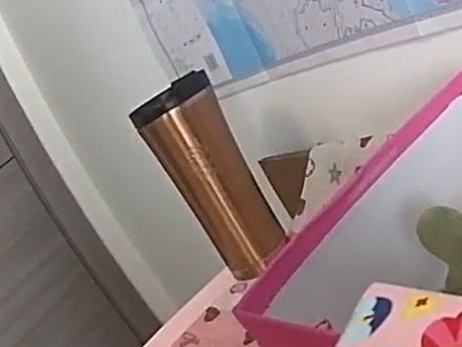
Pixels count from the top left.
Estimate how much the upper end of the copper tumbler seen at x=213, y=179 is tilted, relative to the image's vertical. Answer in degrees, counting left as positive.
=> 30
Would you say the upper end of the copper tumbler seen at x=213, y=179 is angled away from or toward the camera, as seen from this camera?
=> toward the camera
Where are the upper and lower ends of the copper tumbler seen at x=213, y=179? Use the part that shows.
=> x=162, y=87 and x=268, y=269
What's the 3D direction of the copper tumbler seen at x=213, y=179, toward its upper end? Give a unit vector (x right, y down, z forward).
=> (-0.50, -0.84, -0.24)
